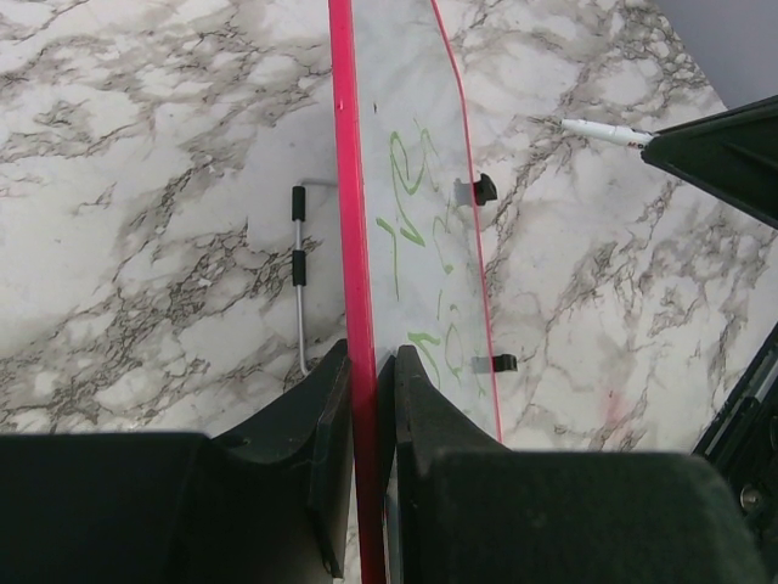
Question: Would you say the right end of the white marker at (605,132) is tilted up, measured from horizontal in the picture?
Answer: no

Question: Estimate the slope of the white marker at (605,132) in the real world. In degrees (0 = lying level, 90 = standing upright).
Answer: 34 degrees

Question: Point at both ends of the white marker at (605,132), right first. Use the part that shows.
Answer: (651,142) and (561,122)

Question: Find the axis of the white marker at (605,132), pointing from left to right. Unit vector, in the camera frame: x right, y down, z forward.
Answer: x=0.88, y=0.33, z=-0.34

